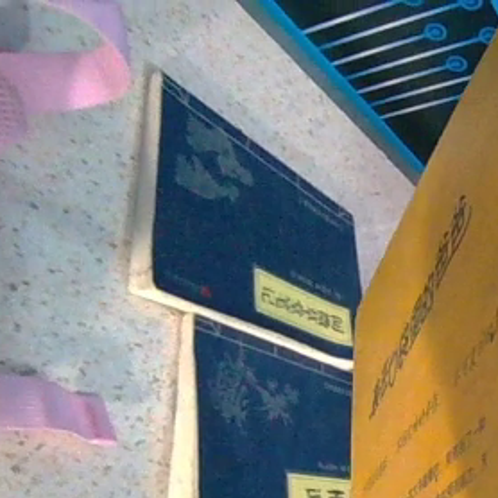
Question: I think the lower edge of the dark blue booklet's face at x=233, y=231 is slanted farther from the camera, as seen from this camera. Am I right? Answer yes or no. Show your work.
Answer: Normal (right, down, forward): (0.75, -0.27, -0.61)
Result: no

